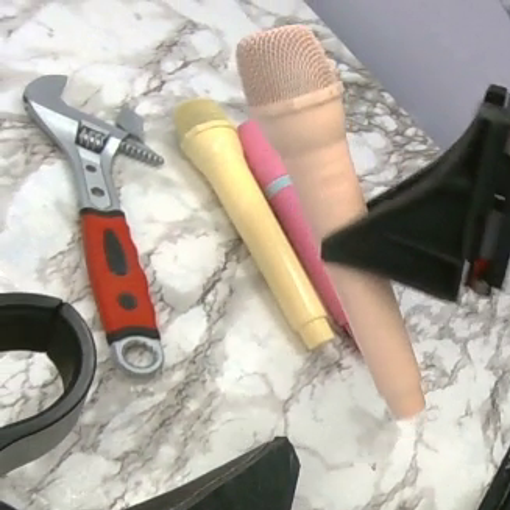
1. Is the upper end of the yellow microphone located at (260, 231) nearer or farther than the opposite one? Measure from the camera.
farther
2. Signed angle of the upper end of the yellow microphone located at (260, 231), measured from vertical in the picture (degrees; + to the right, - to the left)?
-29
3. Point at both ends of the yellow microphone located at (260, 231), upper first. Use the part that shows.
(187, 102) and (323, 344)
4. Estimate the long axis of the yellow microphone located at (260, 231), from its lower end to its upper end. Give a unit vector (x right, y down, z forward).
[-0.43, -0.84, 0.31]
